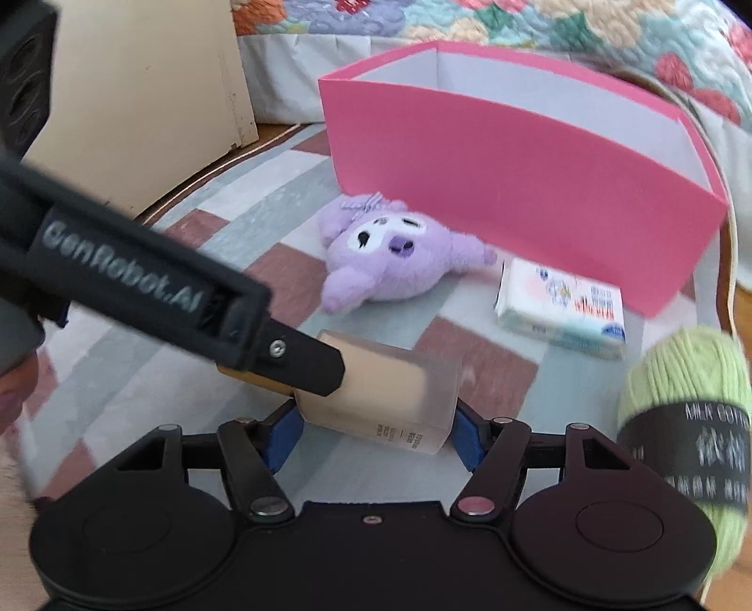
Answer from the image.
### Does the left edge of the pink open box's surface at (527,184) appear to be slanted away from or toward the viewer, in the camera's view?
Away

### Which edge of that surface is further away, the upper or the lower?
Lower

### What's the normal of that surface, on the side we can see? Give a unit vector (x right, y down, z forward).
(-0.60, 0.68, -0.42)

